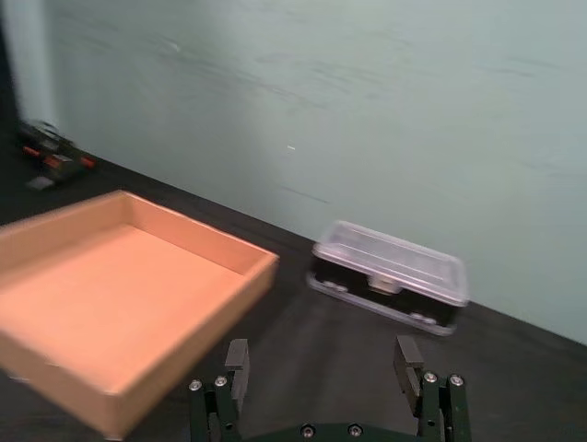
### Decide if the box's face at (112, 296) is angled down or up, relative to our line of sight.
Up.

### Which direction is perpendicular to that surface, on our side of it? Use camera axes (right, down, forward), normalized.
x=0.21, y=-0.88, z=-0.42

